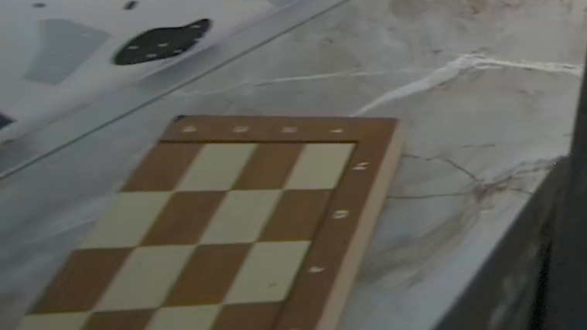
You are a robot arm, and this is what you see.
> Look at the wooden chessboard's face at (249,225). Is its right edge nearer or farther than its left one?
Nearer
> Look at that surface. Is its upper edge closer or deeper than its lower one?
Deeper
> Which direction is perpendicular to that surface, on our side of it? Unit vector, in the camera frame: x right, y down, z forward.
(-0.29, -0.52, -0.81)
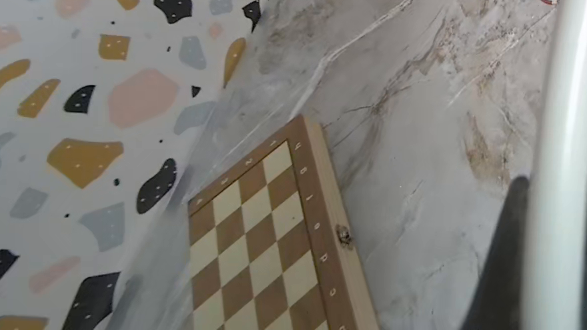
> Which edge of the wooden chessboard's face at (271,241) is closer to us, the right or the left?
The right edge
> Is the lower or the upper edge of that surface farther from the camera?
The upper edge
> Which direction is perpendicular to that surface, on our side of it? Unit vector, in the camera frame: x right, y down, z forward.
(-0.65, -0.29, -0.70)
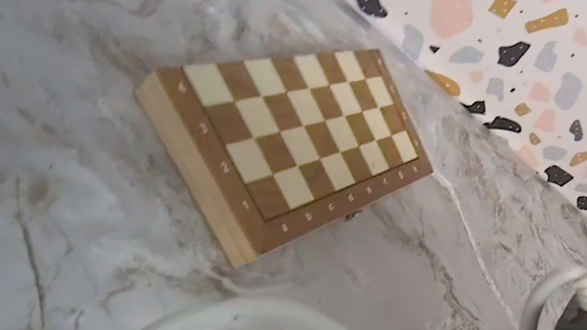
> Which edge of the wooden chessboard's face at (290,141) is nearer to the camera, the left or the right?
The left edge
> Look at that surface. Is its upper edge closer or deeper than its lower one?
Deeper
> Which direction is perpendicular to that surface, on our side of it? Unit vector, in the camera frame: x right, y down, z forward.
(0.59, -0.40, -0.70)
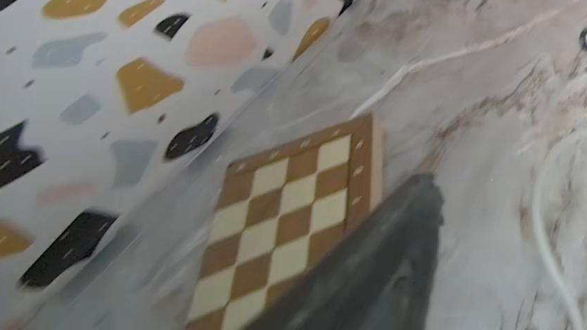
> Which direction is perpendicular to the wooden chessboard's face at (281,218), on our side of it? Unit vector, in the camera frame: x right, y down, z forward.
(-0.46, -0.51, -0.73)
